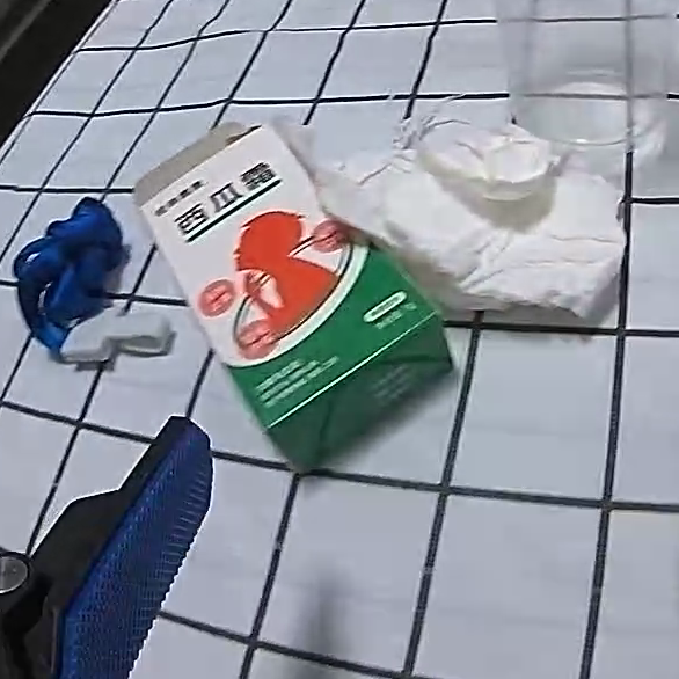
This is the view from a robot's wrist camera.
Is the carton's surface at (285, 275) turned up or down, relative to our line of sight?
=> up
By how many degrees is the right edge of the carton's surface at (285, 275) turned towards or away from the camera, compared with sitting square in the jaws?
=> 10° towards the camera
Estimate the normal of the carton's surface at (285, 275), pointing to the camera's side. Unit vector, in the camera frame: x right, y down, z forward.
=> x=-0.30, y=-0.49, z=-0.82
